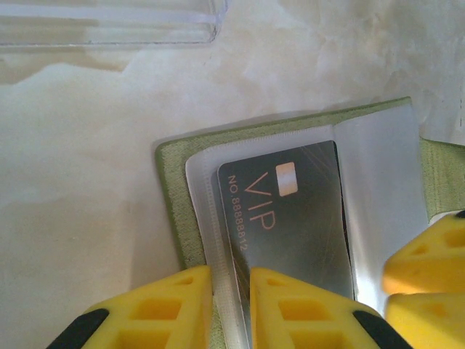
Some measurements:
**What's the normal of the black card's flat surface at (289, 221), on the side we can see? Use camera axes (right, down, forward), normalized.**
x=0.50, y=0.00, z=-0.86

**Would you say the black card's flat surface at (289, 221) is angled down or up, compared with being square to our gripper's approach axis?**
Up

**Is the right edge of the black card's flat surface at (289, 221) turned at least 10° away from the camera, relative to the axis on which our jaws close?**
Yes

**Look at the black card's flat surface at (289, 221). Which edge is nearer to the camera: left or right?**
The left edge

